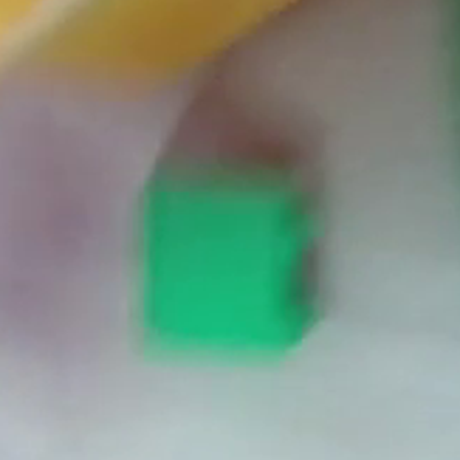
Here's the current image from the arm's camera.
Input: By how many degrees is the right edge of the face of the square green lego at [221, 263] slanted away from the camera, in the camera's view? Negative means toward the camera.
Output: 7
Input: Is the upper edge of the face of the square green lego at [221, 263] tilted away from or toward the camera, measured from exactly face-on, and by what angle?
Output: toward by 3°
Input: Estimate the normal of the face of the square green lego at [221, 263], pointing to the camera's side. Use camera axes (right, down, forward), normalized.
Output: x=0.13, y=0.03, z=-0.99
